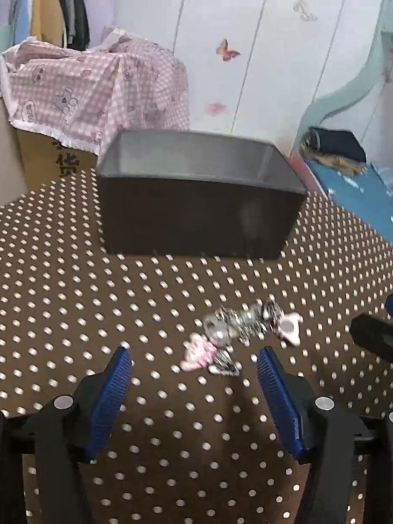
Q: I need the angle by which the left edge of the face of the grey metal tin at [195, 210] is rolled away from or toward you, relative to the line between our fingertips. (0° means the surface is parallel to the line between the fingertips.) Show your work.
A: Normal (right, down, forward): (0.08, 0.73, -0.68)
Line between the fingertips: (1.00, 0.01, 0.01)
Result: 4 degrees toward me
